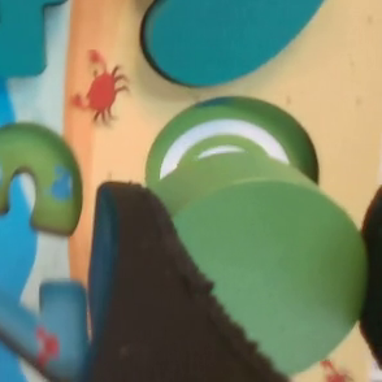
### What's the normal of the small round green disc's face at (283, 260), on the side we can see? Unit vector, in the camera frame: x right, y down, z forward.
[0.19, 0.36, -0.91]

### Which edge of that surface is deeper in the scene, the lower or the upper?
the lower edge

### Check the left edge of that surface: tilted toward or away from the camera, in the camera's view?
toward the camera

